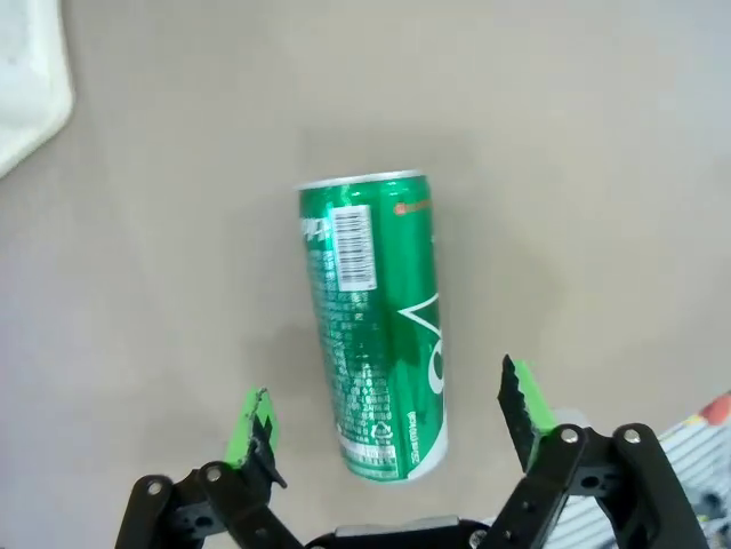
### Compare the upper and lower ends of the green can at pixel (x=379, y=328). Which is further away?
The lower end

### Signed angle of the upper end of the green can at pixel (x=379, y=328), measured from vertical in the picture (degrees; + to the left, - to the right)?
8

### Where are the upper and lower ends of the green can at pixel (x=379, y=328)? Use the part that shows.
(x=357, y=175) and (x=399, y=481)

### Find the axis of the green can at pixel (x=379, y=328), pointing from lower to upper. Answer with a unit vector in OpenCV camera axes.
(-0.14, -0.97, -0.21)

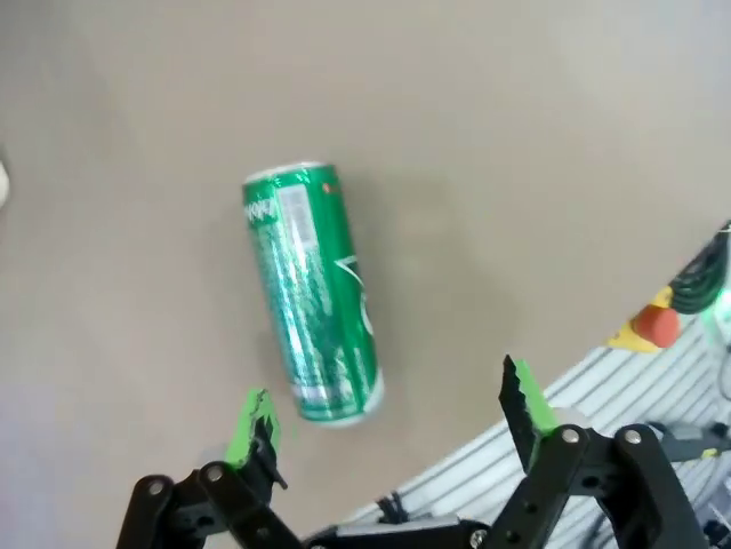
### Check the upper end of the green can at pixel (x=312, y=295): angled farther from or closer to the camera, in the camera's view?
Closer to the camera

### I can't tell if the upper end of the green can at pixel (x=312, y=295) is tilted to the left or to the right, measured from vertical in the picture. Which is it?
To the left

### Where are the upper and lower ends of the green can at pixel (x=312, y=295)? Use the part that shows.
(x=276, y=167) and (x=352, y=423)

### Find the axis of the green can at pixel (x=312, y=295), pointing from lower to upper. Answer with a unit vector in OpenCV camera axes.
(-0.26, -0.96, -0.14)

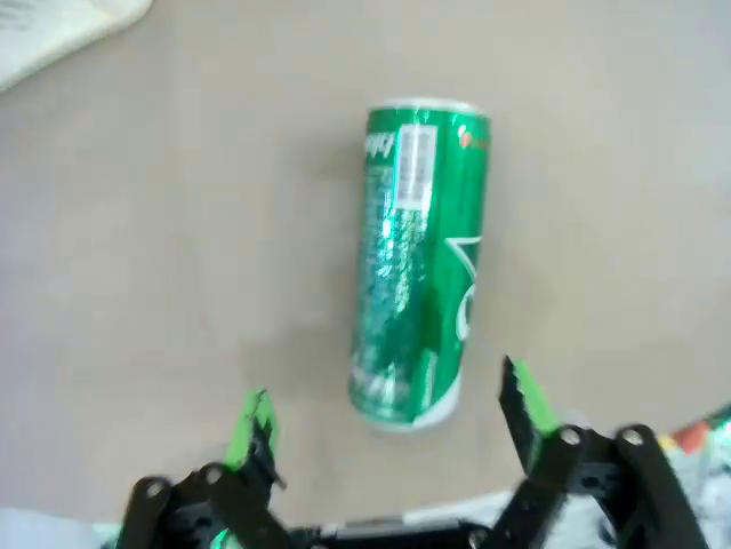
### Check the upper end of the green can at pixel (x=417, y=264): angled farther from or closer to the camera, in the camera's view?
Closer to the camera

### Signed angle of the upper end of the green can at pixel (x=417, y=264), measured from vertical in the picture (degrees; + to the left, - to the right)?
-5

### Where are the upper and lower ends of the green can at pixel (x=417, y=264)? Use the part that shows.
(x=429, y=99) and (x=400, y=430)

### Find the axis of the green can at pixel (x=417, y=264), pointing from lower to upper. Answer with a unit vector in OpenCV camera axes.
(0.06, -0.98, -0.21)

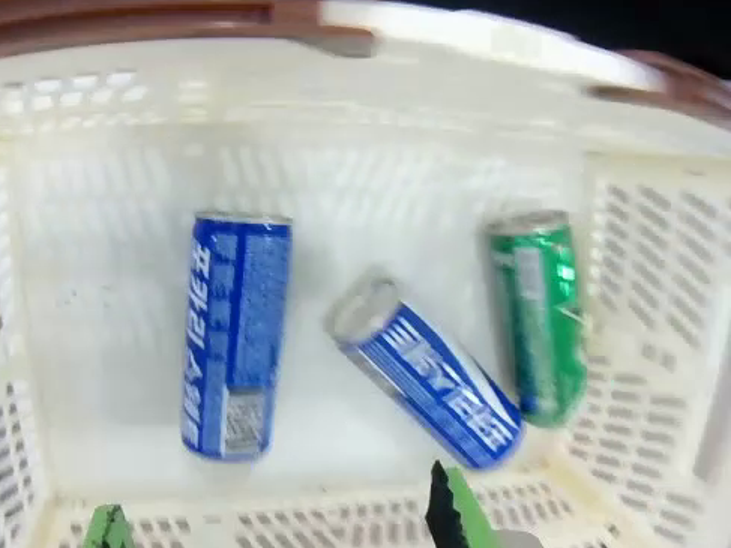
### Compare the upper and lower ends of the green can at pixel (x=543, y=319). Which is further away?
The lower end

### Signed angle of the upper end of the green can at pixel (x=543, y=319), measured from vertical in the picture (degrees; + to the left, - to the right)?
7

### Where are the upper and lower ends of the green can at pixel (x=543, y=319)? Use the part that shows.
(x=526, y=212) and (x=553, y=425)

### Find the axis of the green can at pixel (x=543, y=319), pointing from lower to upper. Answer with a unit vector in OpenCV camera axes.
(-0.24, -0.95, -0.21)

